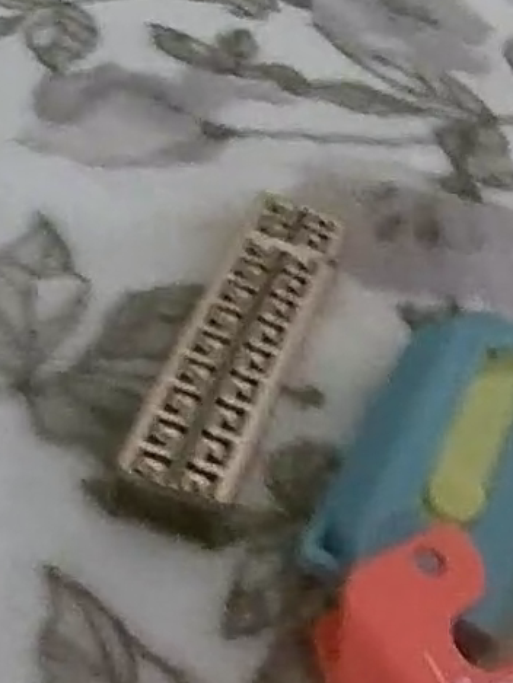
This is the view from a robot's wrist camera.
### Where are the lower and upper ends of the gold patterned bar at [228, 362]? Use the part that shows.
[156, 522] and [307, 206]

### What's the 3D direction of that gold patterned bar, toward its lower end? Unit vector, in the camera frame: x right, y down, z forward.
(-0.31, 0.70, -0.64)

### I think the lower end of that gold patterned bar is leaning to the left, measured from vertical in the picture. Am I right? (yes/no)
yes

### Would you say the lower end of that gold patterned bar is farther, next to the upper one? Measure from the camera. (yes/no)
no

